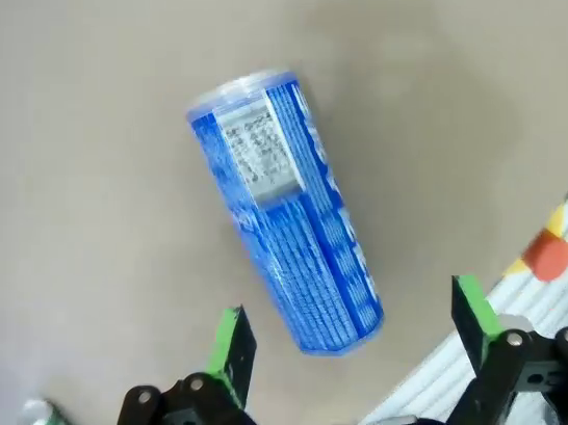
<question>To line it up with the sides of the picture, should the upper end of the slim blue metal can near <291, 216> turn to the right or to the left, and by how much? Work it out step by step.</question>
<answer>Ends: upper <238, 78>; lower <349, 351>
Result: Turn it 22° right.</answer>
